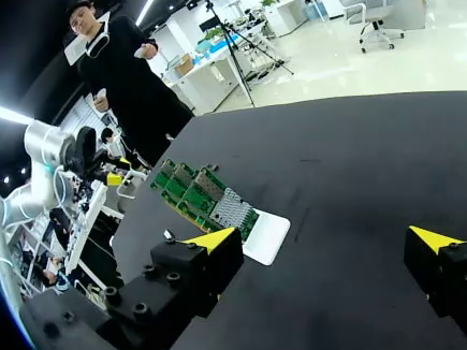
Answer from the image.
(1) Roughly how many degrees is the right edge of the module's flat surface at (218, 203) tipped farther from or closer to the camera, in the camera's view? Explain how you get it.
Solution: Normal (right, down, forward): x=0.47, y=0.18, z=-0.86
Result: 26 degrees farther
